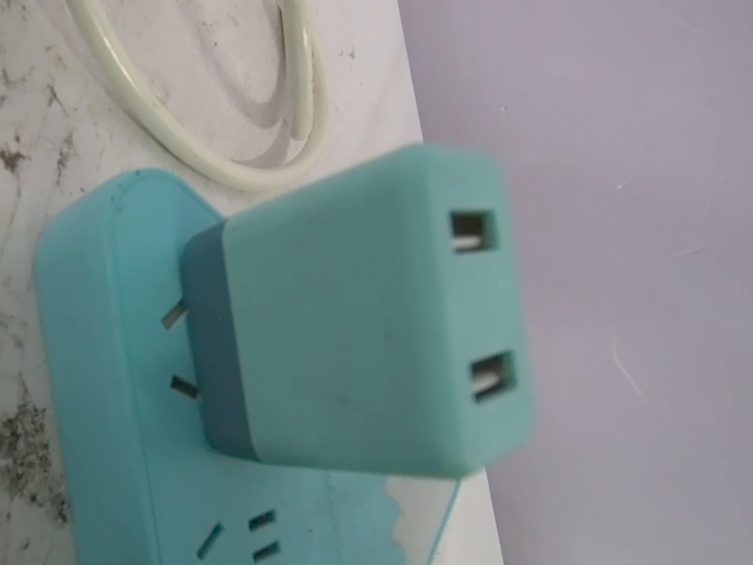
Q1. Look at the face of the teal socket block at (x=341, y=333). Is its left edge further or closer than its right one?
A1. Further

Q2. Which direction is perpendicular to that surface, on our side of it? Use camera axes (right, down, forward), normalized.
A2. (-0.41, 0.03, -0.91)

